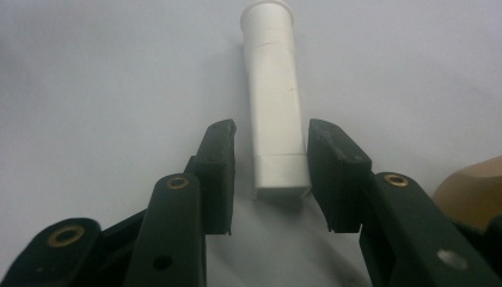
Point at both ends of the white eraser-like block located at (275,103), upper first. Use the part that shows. (262,0) and (286,198)
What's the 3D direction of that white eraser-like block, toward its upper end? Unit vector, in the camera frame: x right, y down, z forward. (-0.06, -0.91, 0.42)
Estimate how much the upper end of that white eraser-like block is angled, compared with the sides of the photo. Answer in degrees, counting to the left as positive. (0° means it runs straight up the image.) 7
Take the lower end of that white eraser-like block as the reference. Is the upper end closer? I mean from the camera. No
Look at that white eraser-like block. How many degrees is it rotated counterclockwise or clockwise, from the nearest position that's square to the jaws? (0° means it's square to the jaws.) 5 deg CCW
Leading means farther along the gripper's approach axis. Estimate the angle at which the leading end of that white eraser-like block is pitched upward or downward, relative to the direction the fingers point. 47 deg up
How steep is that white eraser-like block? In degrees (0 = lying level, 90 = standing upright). 2 deg
